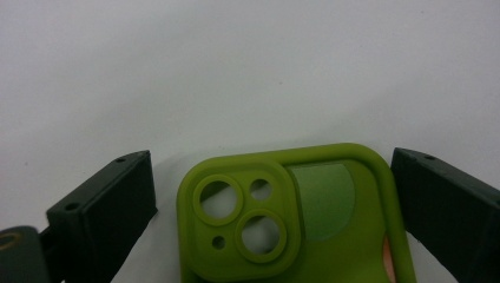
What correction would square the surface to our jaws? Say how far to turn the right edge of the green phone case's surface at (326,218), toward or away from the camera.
Turn it 1° toward the camera.
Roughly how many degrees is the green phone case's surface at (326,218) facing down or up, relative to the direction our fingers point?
27° up.
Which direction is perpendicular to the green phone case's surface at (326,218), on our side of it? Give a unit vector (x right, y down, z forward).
(0.01, -0.17, -0.99)
